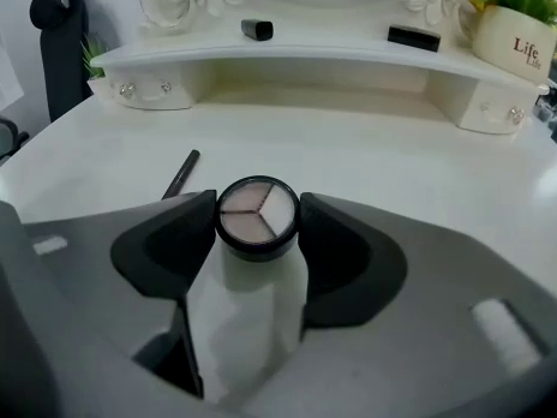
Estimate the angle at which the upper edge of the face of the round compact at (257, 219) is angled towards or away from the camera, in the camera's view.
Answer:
15 deg away from the camera.
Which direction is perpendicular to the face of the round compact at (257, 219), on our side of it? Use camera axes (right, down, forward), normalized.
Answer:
[0.09, -0.31, -0.95]
